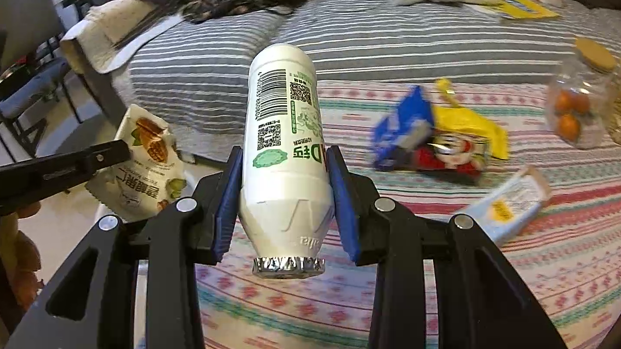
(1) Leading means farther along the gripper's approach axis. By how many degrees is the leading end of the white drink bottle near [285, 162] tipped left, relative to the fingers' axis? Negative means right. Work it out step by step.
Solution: Ends: upper [279, 43]; lower [291, 278]
Axis, lower to upper (right, down, forward): [-0.10, -0.91, 0.40]
Fingers: [-0.09, -0.54, 0.83]
Result: 3
